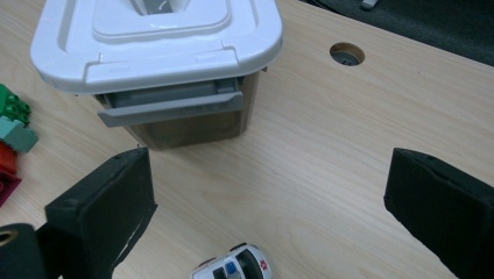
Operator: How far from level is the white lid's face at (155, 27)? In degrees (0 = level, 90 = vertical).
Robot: 0°
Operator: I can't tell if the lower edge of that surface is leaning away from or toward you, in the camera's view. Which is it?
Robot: toward
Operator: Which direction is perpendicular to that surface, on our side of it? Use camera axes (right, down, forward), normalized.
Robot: [0.02, -0.51, -0.86]
